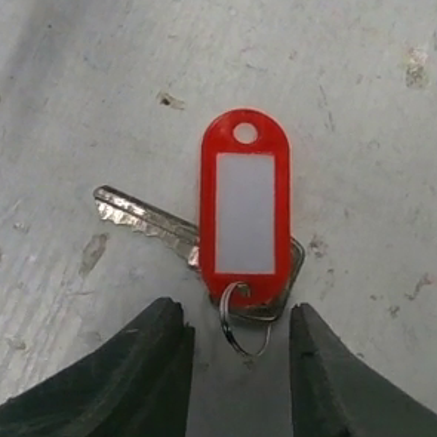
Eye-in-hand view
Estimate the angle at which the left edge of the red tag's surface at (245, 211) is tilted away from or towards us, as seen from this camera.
6° towards
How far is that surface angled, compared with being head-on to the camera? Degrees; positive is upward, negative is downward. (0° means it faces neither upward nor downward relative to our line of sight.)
13
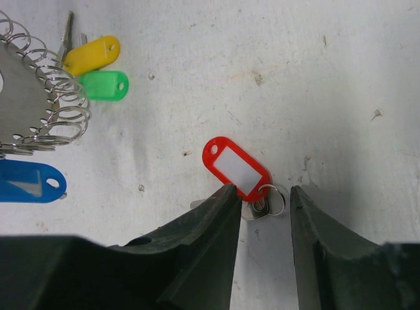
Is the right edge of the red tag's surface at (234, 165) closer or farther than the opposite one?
closer
